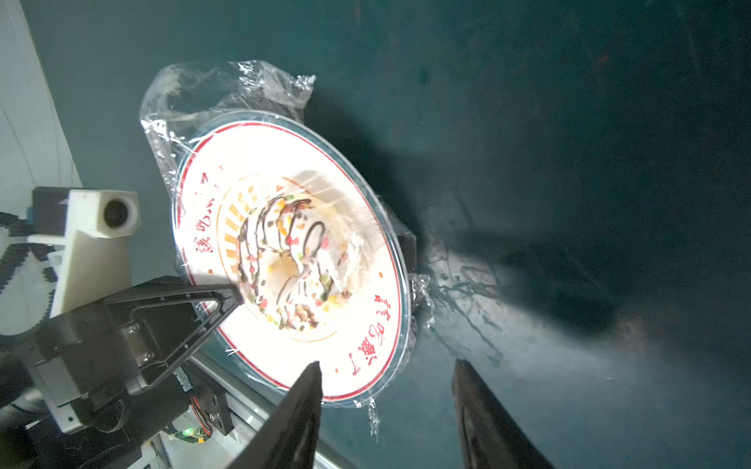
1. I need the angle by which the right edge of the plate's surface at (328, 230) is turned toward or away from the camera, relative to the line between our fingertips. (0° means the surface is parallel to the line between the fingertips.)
Toward the camera by 28 degrees.
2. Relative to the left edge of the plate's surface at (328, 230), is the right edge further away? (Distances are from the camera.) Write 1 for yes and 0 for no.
0
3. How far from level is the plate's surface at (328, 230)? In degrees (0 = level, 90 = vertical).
4 degrees.
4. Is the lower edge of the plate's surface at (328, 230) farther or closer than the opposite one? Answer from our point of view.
Farther.
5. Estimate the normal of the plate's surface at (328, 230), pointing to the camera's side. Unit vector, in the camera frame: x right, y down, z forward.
[-0.47, 0.29, -0.83]
